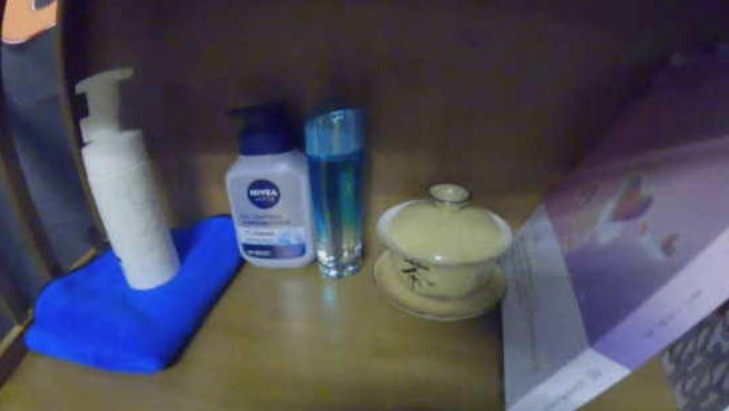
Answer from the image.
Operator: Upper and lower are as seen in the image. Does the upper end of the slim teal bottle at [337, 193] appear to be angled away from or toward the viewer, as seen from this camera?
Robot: Toward
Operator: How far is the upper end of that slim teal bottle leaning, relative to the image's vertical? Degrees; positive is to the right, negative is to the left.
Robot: -3
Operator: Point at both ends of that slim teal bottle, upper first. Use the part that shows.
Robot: [334, 109] and [343, 277]
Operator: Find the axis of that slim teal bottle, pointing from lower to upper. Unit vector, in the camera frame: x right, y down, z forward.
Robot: [-0.01, -0.87, -0.49]
